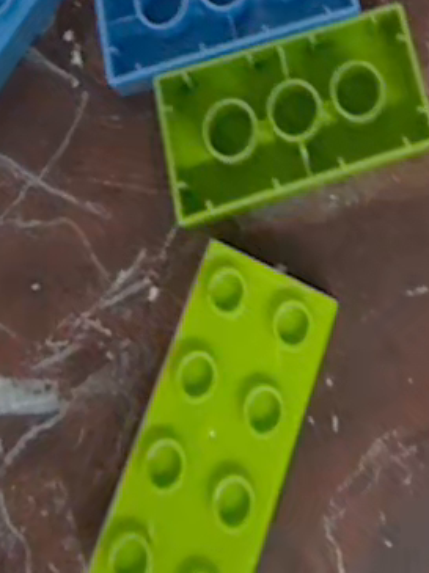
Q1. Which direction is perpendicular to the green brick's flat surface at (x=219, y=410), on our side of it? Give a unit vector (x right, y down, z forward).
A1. (-0.08, -0.02, -1.00)

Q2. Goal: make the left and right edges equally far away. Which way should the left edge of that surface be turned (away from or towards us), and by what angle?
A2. Turn it towards us by 4°.

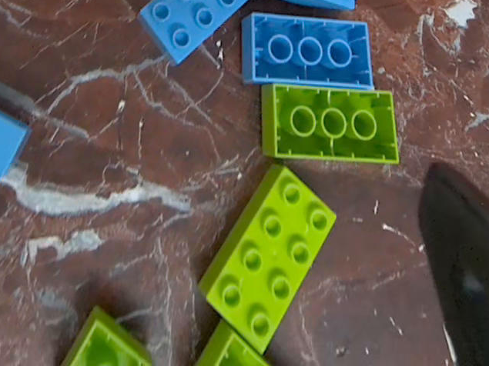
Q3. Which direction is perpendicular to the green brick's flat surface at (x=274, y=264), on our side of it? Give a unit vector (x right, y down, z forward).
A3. (0.28, 0.07, -0.96)

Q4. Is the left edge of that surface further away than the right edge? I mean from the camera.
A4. No.

